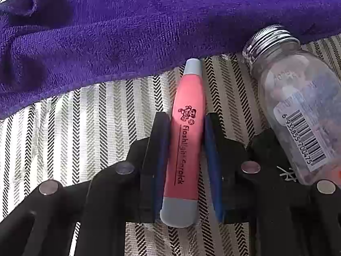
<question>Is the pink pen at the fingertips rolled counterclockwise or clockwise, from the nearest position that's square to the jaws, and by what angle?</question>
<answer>6° clockwise.</answer>
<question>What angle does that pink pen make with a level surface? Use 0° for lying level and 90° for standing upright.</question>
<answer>2°.</answer>
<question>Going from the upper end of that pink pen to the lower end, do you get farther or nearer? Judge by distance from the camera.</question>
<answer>Nearer.</answer>
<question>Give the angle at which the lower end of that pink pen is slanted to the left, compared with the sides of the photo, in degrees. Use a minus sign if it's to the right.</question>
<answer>4</answer>
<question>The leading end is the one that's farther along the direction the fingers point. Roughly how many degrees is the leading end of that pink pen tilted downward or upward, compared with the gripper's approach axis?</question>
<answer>46° upward.</answer>
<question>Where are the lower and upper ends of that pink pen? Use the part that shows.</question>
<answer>(179, 227) and (192, 58)</answer>
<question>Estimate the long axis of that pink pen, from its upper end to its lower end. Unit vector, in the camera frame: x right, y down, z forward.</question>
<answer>[-0.10, 0.97, -0.22]</answer>
